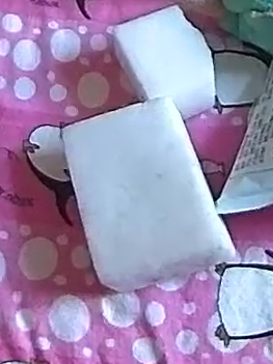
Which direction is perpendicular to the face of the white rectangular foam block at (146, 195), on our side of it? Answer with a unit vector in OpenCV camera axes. [-0.27, -0.35, -0.90]
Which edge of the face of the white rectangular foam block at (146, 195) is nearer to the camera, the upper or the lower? lower
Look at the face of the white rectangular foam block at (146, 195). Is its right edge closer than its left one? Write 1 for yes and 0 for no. 1
